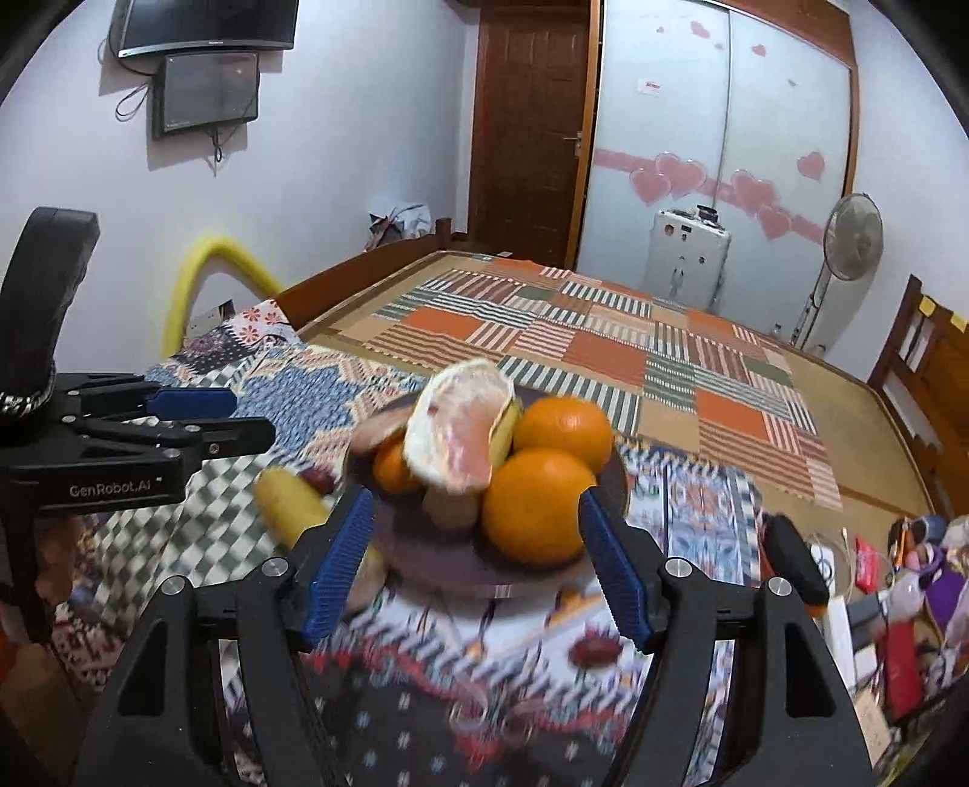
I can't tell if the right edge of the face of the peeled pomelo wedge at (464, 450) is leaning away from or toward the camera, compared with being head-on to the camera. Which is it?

away

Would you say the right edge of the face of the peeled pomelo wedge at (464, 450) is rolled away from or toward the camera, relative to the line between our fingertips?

away

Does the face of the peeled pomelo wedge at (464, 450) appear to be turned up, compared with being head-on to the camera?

yes

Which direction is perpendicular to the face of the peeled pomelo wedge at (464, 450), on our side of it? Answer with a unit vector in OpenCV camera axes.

[0.40, -0.69, -0.61]

